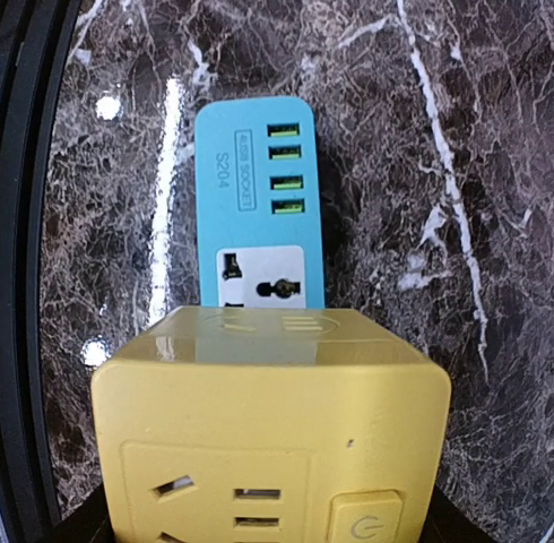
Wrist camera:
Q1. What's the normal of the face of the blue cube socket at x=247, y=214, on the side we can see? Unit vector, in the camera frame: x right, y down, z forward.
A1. x=-0.03, y=0.04, z=-1.00

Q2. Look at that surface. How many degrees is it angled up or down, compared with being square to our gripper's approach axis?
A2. 23° up

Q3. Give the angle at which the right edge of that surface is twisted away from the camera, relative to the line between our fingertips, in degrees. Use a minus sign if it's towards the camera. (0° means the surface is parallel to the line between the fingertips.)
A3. -3

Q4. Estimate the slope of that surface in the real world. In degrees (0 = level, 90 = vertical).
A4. 0°

